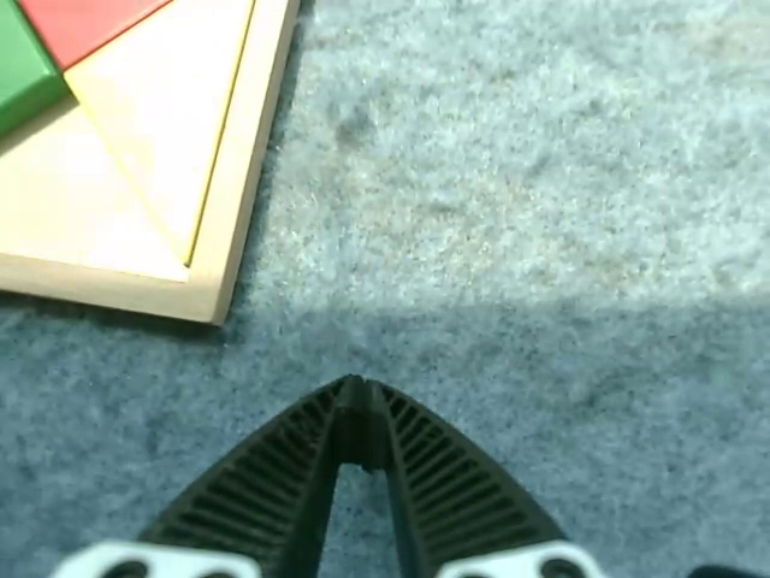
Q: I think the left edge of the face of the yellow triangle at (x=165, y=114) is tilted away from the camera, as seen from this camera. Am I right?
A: yes
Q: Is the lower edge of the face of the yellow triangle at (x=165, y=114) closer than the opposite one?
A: yes
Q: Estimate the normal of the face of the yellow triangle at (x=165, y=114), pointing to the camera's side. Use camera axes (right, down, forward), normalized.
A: [-0.08, -0.18, -0.98]
